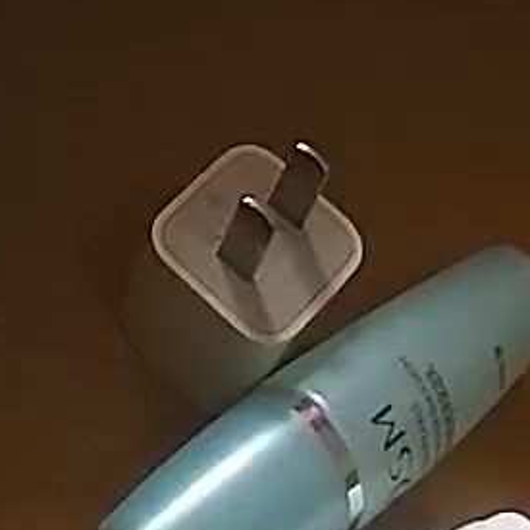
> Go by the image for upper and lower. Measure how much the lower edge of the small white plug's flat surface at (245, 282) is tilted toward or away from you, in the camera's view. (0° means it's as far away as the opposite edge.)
toward by 25 degrees
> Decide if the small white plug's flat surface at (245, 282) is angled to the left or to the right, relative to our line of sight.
right
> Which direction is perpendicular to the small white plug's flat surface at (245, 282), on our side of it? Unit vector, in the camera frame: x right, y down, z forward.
[0.29, -0.42, -0.86]
